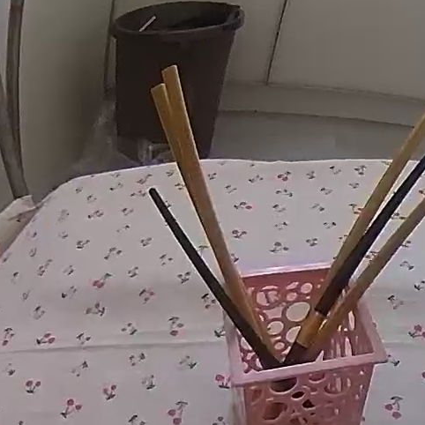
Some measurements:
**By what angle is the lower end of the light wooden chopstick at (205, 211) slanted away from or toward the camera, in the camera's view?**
Away by 5 deg.

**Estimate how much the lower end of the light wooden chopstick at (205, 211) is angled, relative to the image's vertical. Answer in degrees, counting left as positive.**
-20

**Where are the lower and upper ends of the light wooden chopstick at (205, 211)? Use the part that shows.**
(265, 349) and (161, 70)

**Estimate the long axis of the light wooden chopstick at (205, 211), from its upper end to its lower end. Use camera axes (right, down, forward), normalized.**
(0.40, 0.91, 0.08)

